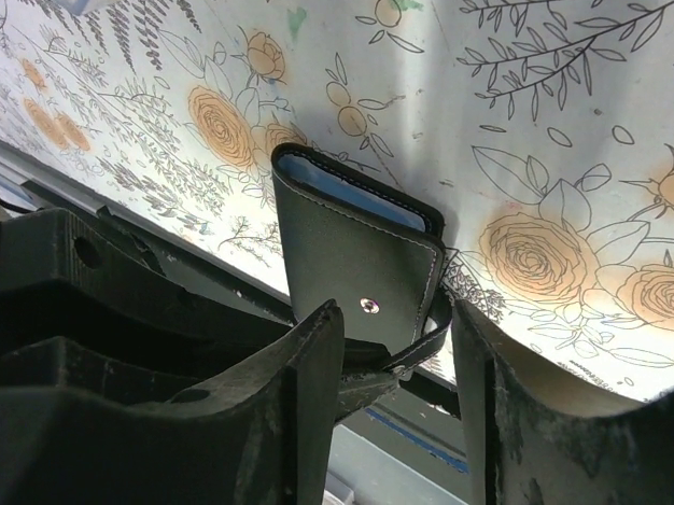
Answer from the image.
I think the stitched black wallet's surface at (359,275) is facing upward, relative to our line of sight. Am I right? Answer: Nope
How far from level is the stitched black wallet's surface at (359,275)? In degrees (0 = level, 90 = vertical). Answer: 8 degrees
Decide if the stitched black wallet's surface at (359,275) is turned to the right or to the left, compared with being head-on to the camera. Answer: Left
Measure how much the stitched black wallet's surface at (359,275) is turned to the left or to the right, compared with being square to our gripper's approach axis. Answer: 25 degrees left
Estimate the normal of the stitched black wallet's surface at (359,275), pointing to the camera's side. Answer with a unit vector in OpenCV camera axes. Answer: [-0.50, 0.65, -0.57]
